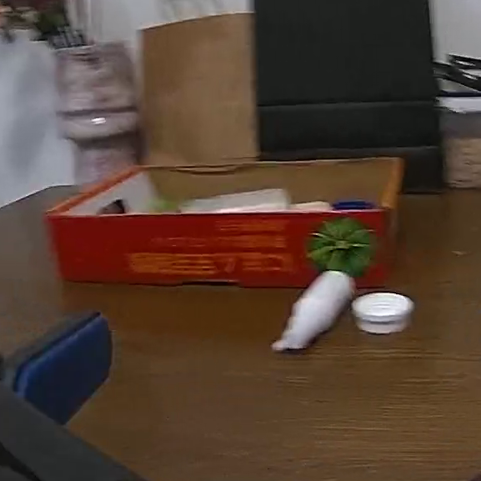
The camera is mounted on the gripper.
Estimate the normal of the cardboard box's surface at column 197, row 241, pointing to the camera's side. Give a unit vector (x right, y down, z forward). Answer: x=-0.27, y=0.37, z=-0.89
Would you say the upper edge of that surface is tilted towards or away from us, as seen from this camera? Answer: Towards.
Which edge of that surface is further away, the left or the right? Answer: Left.
